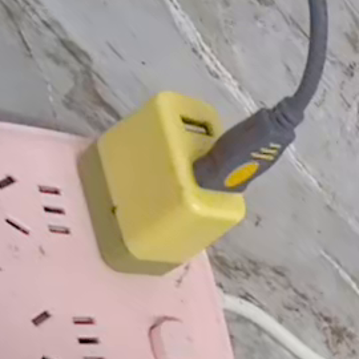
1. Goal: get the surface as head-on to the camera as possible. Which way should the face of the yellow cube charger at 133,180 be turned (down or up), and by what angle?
turn it down by 9°
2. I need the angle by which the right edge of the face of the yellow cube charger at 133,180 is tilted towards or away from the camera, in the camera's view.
towards by 51°
